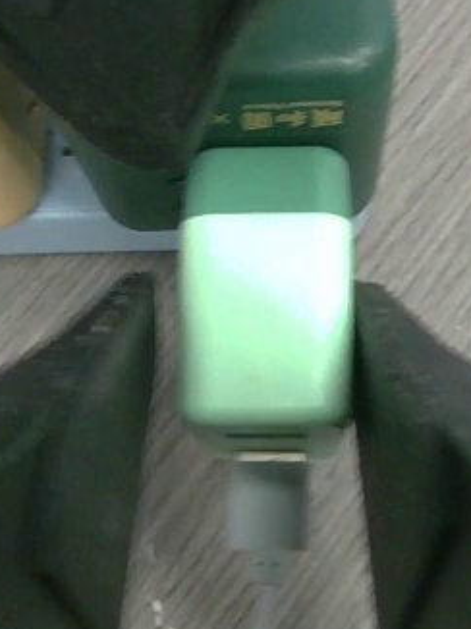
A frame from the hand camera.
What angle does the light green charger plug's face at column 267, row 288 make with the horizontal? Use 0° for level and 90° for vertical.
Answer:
8 degrees
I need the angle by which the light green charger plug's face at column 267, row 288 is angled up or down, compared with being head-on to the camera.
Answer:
up by 11 degrees
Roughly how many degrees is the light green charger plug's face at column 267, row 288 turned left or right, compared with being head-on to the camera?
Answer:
left by 3 degrees
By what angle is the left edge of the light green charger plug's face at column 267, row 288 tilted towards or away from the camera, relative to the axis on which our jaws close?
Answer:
away from the camera by 4 degrees
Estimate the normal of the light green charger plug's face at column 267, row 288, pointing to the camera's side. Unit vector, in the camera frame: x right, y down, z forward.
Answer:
(-0.10, -0.16, -0.98)
